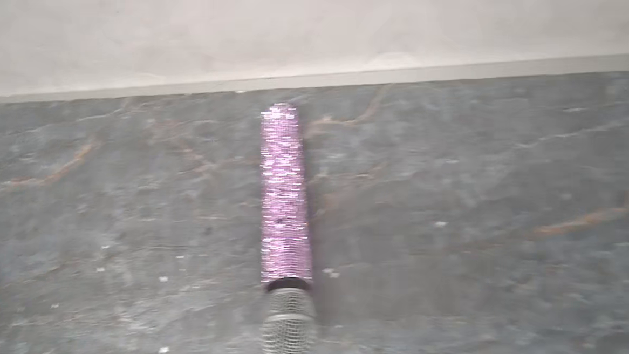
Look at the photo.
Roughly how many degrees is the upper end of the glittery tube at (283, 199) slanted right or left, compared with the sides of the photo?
2° left

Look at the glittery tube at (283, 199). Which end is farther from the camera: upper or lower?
Upper

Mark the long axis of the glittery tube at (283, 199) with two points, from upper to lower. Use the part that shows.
(280, 103) and (286, 283)

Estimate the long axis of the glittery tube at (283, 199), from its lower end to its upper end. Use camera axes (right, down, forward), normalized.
(-0.08, -0.76, 0.65)

